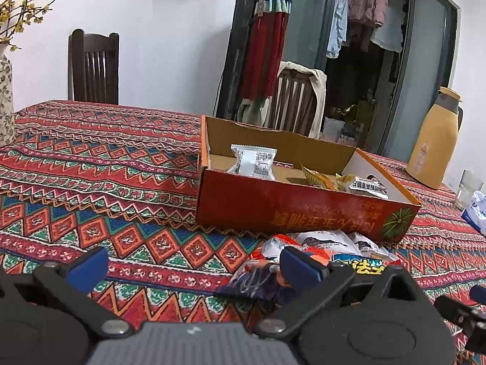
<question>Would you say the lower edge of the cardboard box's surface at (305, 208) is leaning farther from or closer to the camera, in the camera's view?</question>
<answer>farther</answer>
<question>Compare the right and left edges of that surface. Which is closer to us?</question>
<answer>left</answer>
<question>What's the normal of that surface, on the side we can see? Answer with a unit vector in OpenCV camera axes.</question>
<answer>[0.11, 0.51, -0.85]</answer>
